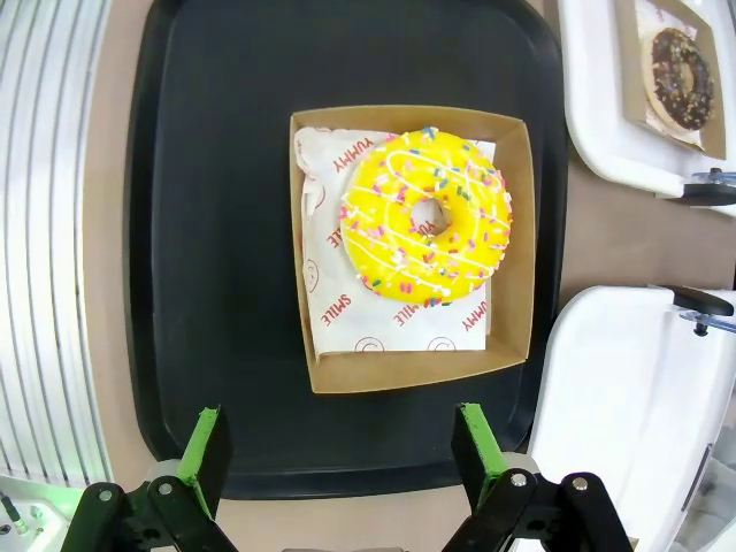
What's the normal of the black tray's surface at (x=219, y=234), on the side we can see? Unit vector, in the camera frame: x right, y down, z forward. (0.21, 0.13, -0.97)
